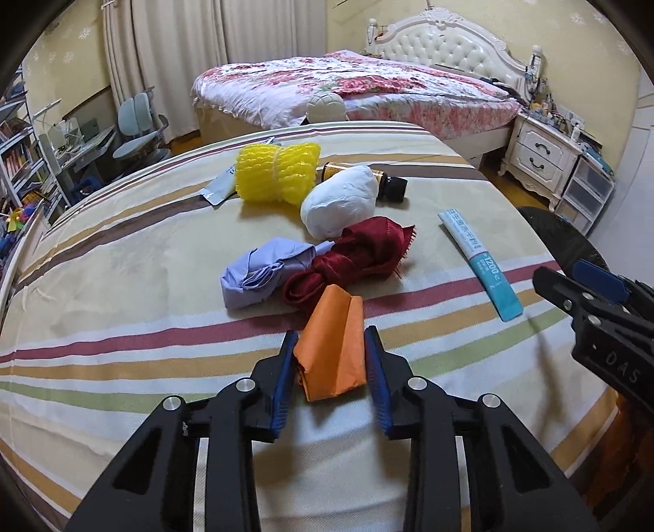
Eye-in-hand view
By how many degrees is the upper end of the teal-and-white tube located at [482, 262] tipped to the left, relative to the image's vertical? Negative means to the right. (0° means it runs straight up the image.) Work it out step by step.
Ends: upper [442, 210]; lower [516, 318]
Result: 34
